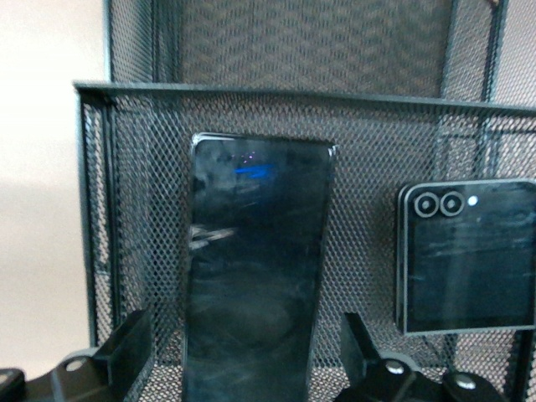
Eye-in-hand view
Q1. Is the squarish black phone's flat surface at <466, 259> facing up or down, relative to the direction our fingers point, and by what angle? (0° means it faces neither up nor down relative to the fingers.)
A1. Down by 1 degree

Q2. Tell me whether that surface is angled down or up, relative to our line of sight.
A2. Down

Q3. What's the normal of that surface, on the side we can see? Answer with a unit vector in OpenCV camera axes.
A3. (0.00, 0.14, -0.99)

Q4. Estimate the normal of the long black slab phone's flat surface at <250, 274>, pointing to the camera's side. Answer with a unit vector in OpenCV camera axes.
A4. (0.01, 0.17, -0.99)

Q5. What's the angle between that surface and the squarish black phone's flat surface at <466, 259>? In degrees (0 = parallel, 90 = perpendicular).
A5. 2 degrees

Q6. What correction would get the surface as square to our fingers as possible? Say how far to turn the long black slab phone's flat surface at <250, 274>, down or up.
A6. Turn it up by 3 degrees

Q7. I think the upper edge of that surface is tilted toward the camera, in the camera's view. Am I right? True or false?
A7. True

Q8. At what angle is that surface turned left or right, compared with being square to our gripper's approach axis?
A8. 0 degrees

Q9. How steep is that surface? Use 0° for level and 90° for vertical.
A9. 2 degrees

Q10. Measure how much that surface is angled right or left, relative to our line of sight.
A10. Left by 3 degrees

